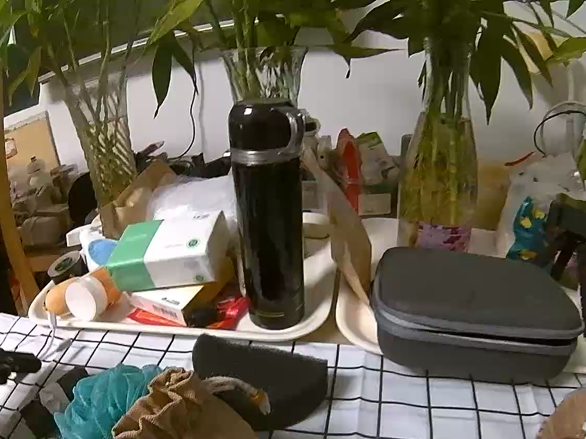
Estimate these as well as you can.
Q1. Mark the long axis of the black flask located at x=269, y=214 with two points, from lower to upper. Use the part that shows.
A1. x=275, y=329 and x=264, y=100

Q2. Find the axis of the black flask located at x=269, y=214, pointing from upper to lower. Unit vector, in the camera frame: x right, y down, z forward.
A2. x=0.01, y=0.90, z=0.45

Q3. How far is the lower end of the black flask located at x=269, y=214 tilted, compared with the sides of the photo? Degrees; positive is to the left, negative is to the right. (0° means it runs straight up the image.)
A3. -3

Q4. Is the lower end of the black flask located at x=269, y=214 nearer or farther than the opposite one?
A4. Farther

